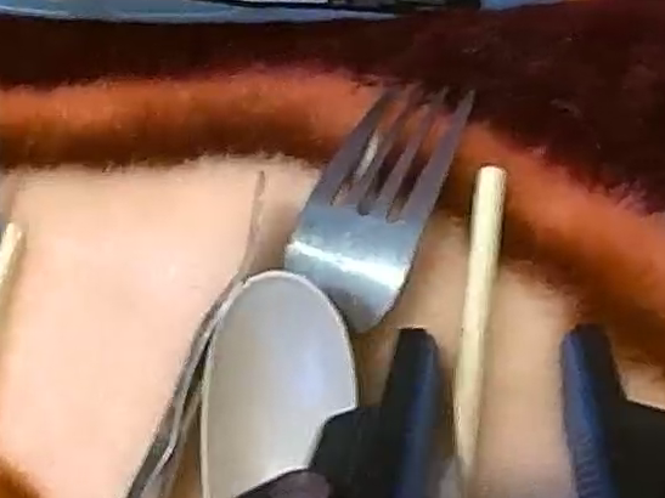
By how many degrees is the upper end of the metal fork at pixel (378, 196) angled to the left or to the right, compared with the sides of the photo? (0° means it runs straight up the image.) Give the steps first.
Ends: upper (437, 77); lower (321, 316)
Result: right by 26 degrees

